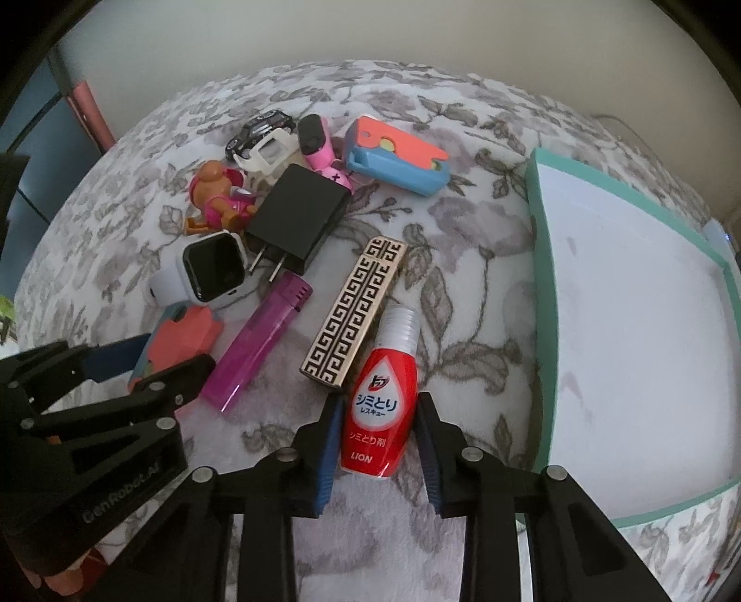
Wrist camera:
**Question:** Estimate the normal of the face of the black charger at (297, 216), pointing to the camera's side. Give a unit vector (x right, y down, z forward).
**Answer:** x=0.25, y=-0.17, z=-0.95

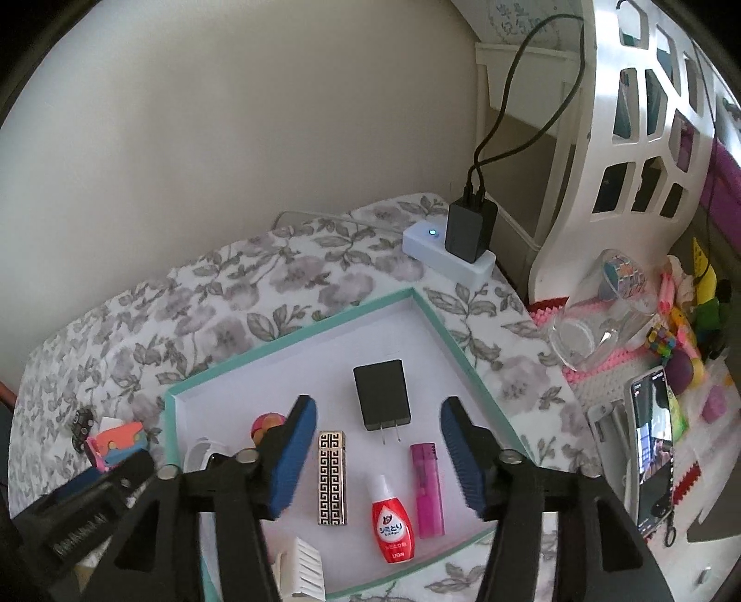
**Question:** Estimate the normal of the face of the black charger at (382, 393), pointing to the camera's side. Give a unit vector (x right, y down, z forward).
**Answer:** x=-0.07, y=-0.56, z=-0.82

